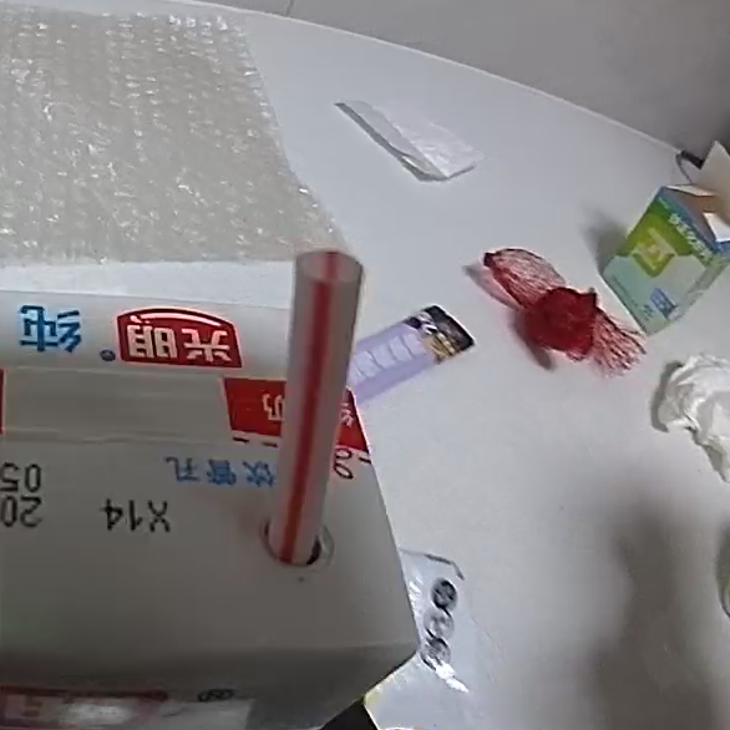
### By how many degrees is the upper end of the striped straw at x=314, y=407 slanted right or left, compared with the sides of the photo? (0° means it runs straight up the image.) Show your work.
Ends: upper x=329, y=249; lower x=290, y=565
Result: Right by 7 deg

